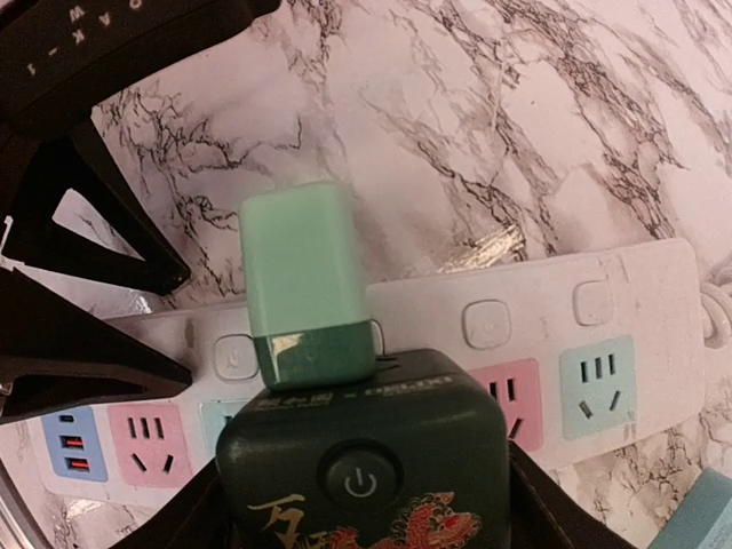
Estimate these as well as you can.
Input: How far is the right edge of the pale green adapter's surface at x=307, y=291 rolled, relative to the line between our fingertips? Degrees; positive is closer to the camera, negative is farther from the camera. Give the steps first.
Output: Normal (right, down, forward): [-0.01, -0.08, -1.00]
Line between the fingertips: [1.00, -0.01, 0.02]
Result: 2
